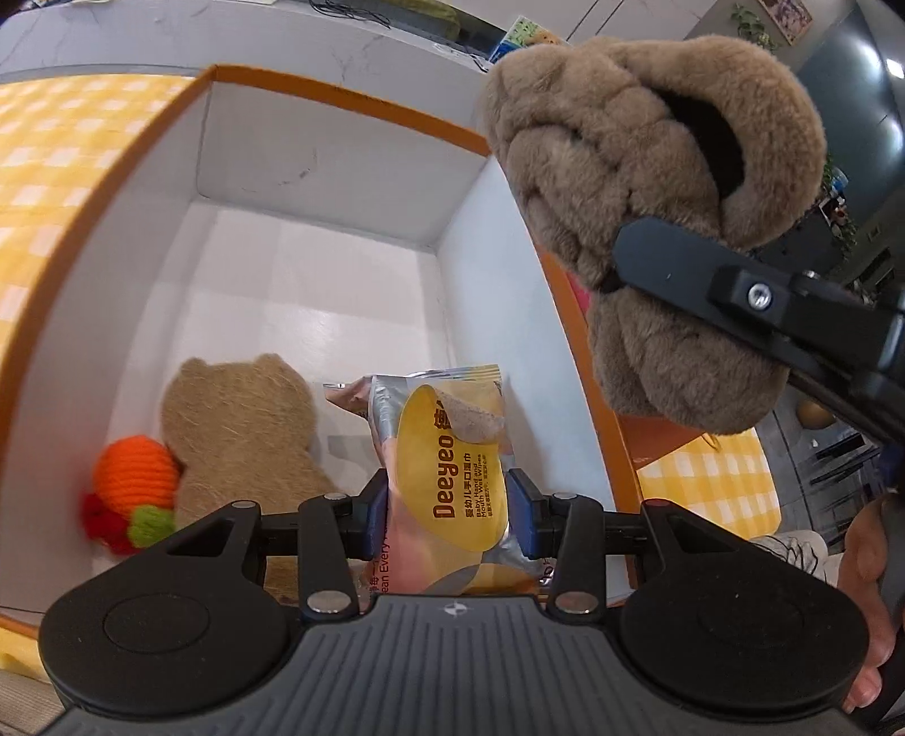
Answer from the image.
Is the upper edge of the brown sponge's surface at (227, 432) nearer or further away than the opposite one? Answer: further away
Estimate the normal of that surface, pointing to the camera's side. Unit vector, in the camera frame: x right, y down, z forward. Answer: [0.42, -0.53, -0.74]
